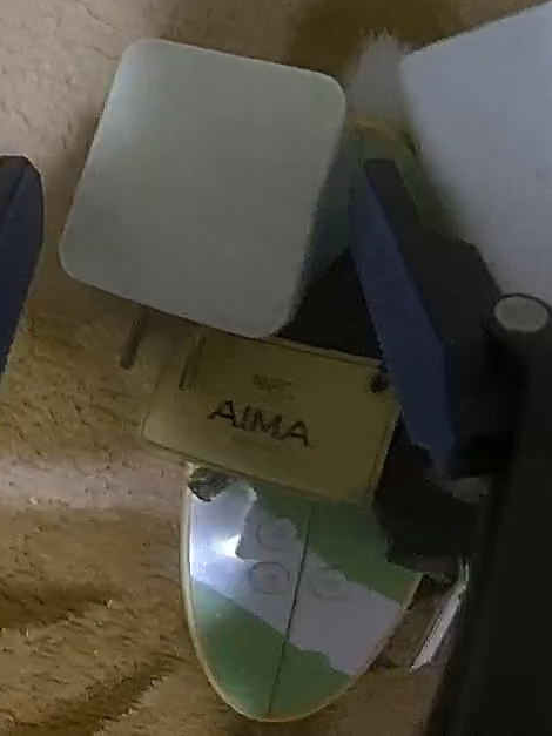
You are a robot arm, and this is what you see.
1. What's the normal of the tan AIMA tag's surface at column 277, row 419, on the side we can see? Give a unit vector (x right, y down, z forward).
(-0.27, 0.05, -0.96)
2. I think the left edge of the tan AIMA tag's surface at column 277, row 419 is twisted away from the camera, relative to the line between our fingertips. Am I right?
Yes
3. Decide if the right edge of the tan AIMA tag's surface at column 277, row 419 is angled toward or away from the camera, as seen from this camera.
Toward the camera
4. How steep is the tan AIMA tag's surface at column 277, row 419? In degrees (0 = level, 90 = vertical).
15°
